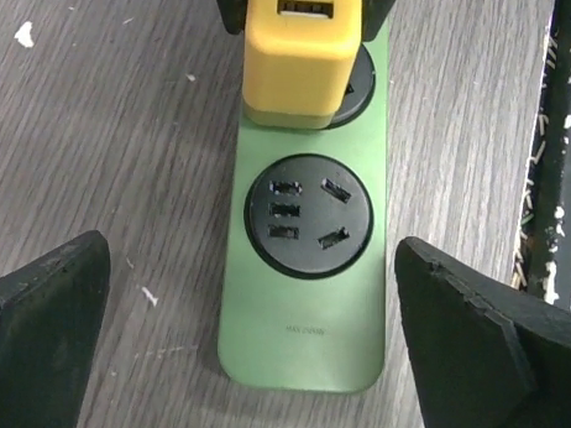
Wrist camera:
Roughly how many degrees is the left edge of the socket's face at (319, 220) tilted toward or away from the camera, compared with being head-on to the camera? 9° toward
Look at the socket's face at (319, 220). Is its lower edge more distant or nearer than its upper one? nearer
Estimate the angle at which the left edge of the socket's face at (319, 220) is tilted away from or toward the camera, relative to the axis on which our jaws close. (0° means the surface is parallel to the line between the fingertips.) 3° toward
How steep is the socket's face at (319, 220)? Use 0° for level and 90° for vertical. 1°
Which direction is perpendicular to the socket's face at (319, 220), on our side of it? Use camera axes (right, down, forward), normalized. [0.10, -0.23, -0.97]
